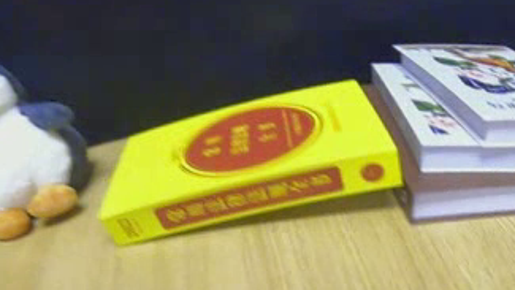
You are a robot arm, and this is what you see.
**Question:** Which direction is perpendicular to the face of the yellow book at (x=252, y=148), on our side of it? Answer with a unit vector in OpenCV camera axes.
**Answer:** x=-0.29, y=-0.83, z=-0.48

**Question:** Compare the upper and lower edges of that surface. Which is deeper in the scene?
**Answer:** Upper

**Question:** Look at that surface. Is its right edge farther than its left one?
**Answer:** No

